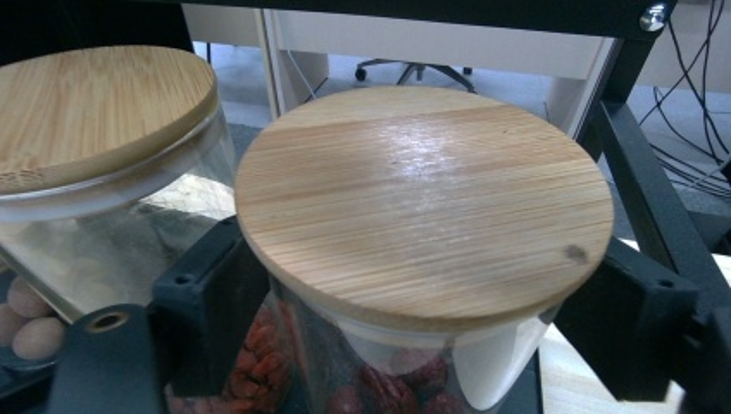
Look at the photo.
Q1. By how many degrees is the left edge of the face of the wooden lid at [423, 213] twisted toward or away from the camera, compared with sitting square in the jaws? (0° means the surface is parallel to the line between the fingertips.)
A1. 0 deg

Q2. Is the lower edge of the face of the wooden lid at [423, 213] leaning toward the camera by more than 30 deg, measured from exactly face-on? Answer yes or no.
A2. Yes

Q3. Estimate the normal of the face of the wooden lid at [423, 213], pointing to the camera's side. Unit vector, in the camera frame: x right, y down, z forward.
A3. x=0.00, y=-0.74, z=-0.67

